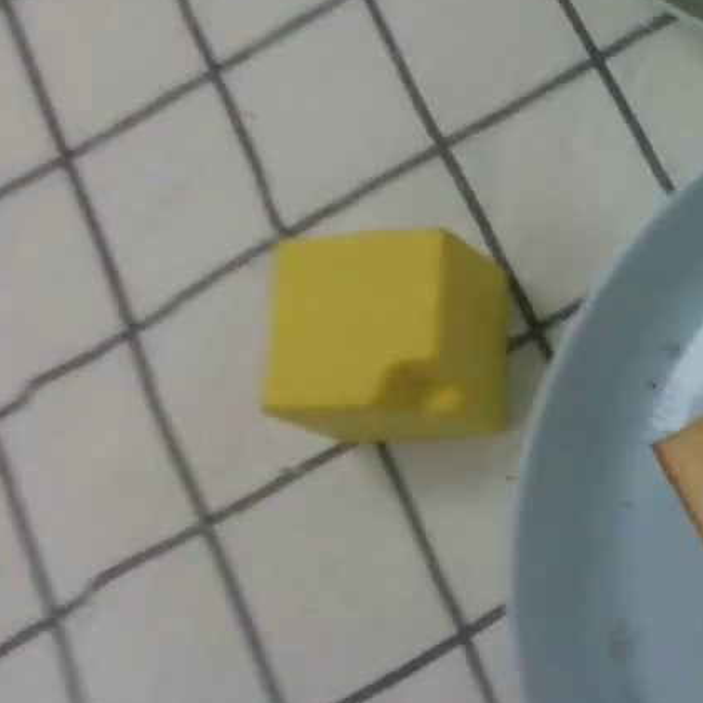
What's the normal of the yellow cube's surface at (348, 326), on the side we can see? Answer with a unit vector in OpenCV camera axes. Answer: (-0.44, -0.19, -0.88)
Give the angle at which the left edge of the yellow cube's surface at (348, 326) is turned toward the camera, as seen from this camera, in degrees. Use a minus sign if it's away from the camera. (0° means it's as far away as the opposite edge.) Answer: -27
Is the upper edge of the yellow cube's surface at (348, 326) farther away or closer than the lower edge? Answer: Farther away.
